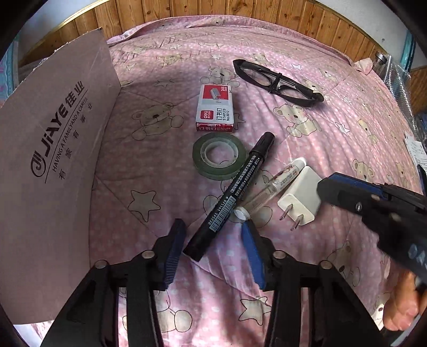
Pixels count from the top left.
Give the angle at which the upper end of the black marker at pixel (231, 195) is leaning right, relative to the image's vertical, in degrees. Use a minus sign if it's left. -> 34
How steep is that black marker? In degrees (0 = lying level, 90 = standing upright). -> 0 degrees
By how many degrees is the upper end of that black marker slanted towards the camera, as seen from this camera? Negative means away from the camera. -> -25
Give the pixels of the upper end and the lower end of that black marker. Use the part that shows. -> (271, 132) and (189, 256)
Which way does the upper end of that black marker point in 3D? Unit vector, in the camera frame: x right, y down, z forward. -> (0.56, -0.73, 0.39)
